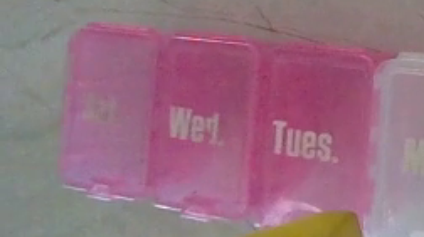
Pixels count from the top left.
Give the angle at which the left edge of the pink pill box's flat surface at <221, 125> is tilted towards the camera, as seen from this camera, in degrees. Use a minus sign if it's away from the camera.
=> -43
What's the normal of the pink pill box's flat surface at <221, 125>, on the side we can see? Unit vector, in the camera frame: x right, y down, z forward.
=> (-0.68, 0.08, -0.73)
